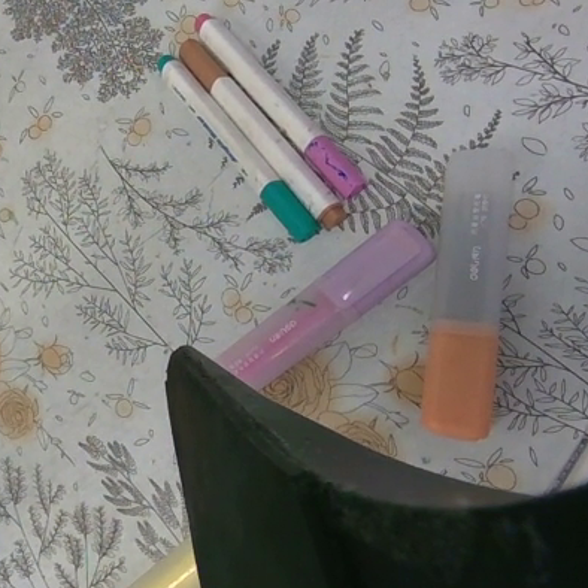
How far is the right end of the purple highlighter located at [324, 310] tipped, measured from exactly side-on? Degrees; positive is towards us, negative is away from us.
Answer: 2
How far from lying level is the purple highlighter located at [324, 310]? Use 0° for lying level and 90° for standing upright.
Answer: 3 degrees
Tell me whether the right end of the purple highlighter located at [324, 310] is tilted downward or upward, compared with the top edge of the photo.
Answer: Up
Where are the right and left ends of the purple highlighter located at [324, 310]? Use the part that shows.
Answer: [422, 232] and [234, 381]
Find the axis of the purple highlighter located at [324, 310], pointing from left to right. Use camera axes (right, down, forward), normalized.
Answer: x=0.75, y=-0.65, z=-0.05
